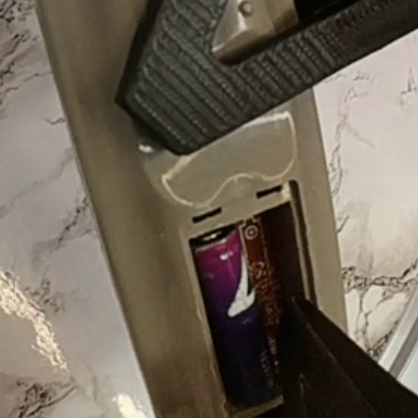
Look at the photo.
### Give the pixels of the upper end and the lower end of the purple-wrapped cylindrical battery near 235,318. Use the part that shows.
212,232 and 256,405

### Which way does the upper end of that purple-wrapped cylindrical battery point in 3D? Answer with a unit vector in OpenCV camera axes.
x=-0.24, y=-0.89, z=-0.38

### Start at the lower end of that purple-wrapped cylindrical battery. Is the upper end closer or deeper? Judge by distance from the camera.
Closer

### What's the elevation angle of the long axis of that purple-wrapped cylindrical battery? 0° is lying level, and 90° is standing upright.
28 deg

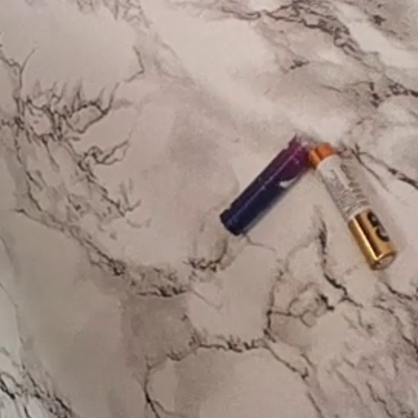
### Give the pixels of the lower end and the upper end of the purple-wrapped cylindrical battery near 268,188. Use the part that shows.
228,229 and 306,145

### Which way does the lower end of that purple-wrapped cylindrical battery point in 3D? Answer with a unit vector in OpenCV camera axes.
x=-0.66, y=0.67, z=0.33

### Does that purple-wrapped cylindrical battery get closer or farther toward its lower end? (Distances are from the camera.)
Farther

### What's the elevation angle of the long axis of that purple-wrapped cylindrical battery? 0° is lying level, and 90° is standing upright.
2 deg

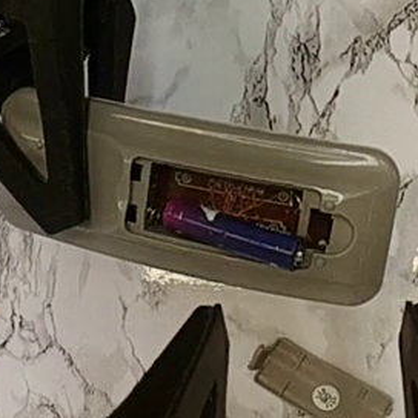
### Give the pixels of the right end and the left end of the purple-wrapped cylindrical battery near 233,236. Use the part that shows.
303,257 and 163,212

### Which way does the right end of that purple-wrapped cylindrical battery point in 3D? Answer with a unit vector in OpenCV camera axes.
x=0.92, y=0.30, z=-0.25

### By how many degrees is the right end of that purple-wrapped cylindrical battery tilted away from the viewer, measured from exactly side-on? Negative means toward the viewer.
-11

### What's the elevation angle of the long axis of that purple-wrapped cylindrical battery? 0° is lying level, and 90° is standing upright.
12 deg

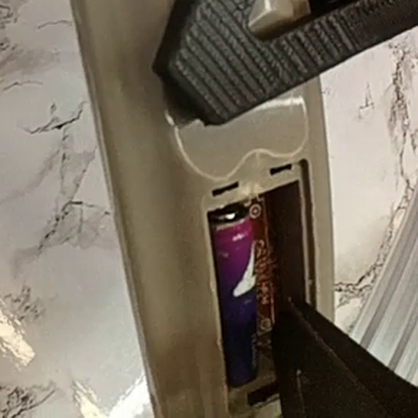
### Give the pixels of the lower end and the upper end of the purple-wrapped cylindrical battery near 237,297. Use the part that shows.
241,386 and 230,209

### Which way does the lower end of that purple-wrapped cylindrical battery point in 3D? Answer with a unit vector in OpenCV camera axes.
x=0.11, y=0.92, z=0.38

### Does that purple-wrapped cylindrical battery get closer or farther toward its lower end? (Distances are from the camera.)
Farther

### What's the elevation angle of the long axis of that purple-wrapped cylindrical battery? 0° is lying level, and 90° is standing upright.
30 deg

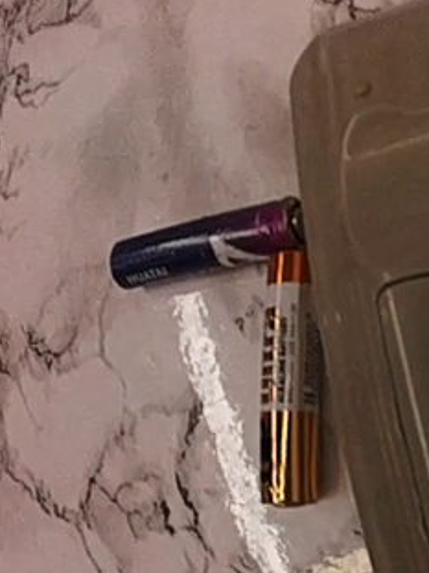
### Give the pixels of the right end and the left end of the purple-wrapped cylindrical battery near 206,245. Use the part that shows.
302,224 and 111,270

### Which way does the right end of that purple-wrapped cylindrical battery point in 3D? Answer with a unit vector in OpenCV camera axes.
x=0.81, y=-0.15, z=-0.56

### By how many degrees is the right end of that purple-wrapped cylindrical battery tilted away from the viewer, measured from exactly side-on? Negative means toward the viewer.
-35

